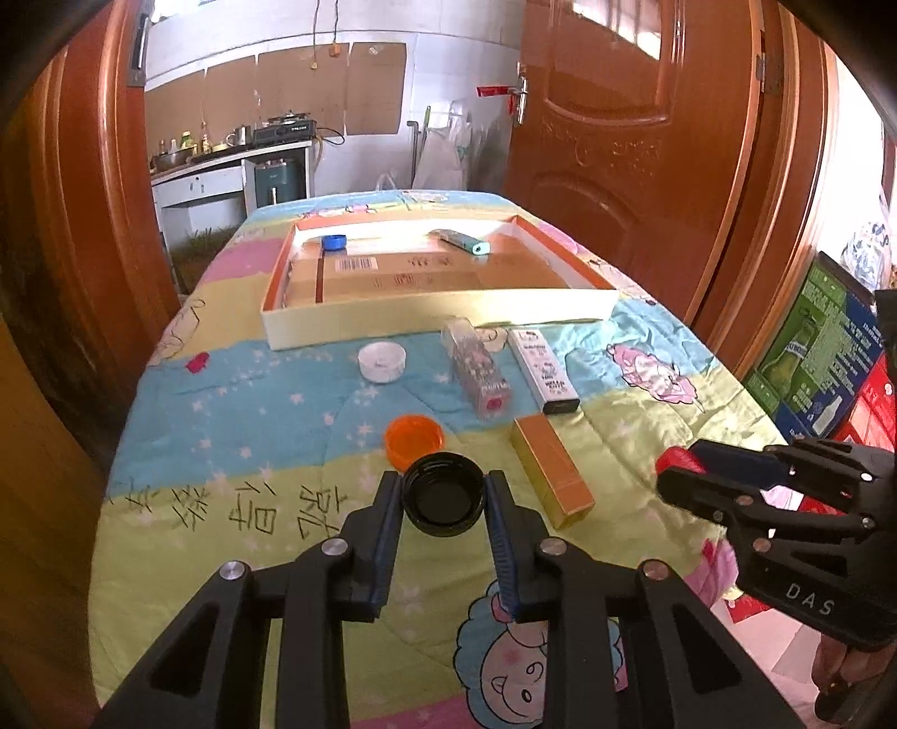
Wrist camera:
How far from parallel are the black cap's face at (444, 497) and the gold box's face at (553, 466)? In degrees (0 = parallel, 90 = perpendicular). 8°
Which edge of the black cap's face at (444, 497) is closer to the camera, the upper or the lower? the lower edge
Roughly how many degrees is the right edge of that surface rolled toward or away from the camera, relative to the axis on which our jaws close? toward the camera by 1°
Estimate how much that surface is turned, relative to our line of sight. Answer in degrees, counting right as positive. 0
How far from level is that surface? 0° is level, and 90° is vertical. 10°
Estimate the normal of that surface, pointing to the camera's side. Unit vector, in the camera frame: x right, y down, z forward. (0.01, -0.65, -0.76)
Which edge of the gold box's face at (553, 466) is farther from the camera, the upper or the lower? the upper edge
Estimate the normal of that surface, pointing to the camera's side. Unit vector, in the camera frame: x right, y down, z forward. (0.00, -0.75, -0.66)
